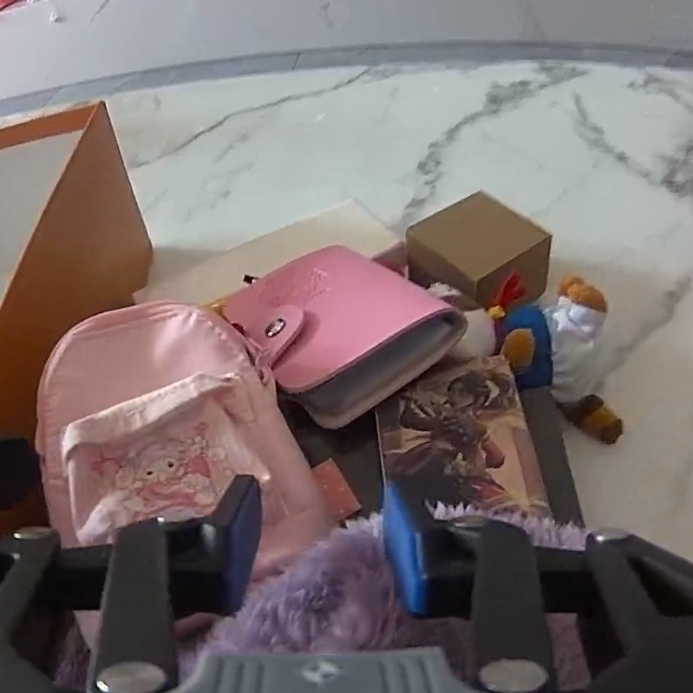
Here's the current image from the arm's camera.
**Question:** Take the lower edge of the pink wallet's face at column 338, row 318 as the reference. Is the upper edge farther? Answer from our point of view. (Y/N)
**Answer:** Y

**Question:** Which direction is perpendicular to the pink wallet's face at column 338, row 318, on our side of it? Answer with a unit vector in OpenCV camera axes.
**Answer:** x=-0.33, y=-0.73, z=-0.59

